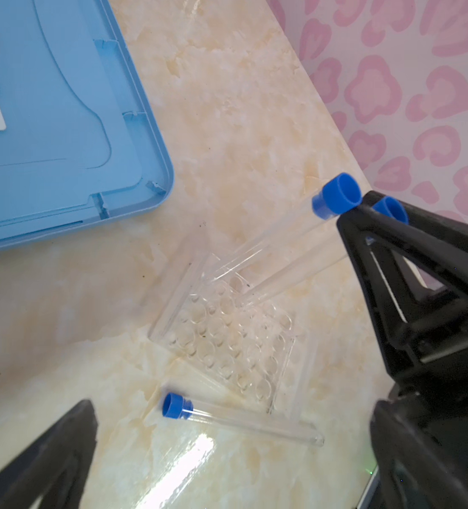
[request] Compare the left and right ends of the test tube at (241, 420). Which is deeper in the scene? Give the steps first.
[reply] Ends: right (324, 437); left (163, 403)
Axis, left to right (right, down, forward): (0.84, 0.37, 0.40)
Result: Right.
